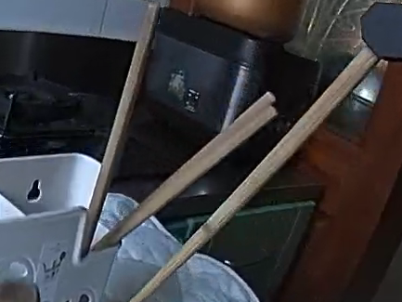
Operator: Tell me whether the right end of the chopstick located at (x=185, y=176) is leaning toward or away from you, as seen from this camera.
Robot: Toward me
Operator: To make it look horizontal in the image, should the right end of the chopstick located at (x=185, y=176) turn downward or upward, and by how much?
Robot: Turn it 40 deg downward
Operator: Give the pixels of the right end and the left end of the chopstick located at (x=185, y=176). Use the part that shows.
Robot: (x=276, y=99) and (x=93, y=253)
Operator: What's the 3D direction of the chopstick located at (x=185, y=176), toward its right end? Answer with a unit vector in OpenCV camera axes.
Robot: (0.75, -0.63, -0.19)
